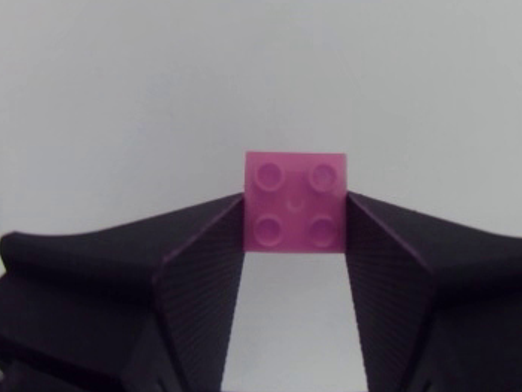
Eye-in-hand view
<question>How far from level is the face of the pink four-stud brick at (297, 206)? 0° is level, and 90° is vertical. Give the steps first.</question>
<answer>Normal (right, down, forward): x=-0.11, y=0.10, z=-0.99
Up: x=0.02, y=-0.08, z=-1.00
Result: 13 degrees</answer>
